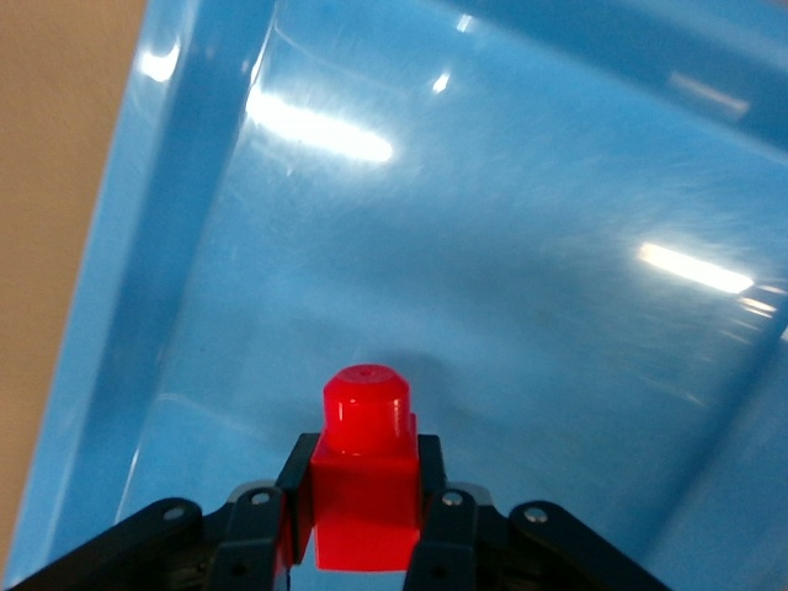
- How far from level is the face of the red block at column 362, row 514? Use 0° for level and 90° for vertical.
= 7°
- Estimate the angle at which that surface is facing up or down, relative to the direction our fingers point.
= down by 2°
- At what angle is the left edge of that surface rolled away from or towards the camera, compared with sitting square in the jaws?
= away by 1°
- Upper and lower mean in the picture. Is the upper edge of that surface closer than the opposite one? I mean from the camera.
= yes
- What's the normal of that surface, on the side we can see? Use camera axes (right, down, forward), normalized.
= [-0.03, 0.10, -0.99]
